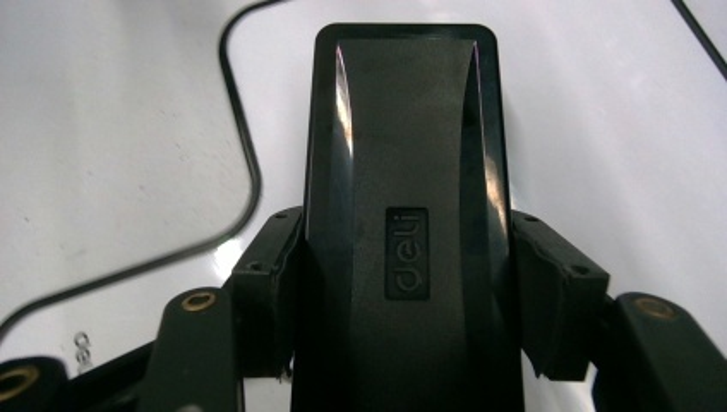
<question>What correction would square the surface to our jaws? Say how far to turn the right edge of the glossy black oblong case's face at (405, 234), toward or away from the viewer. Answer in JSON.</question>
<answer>{"turn": "away", "degrees": 3}</answer>
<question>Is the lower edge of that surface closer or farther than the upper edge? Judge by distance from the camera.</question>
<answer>Closer</answer>
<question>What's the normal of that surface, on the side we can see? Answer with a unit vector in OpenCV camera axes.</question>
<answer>x=-0.05, y=-0.22, z=-0.97</answer>
